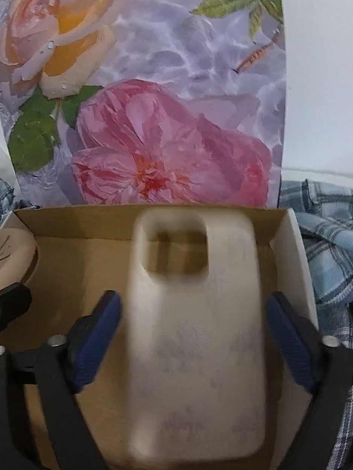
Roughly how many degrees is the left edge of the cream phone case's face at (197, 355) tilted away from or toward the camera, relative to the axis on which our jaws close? 5° away from the camera
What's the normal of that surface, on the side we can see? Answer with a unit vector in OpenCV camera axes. (-0.14, -0.57, -0.81)
